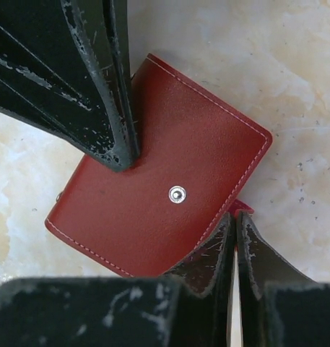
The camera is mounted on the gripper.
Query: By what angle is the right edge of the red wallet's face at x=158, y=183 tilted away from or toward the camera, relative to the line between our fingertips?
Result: Away from the camera by 1°.
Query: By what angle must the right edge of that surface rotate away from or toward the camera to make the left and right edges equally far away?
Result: Turn it away from the camera by 14°.
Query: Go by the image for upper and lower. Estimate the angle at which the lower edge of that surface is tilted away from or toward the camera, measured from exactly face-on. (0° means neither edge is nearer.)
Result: Away from the camera by 9°.
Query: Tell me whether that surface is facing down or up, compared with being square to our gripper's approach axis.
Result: Up.
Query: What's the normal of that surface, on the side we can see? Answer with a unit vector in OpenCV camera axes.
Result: x=-0.22, y=0.13, z=-0.97
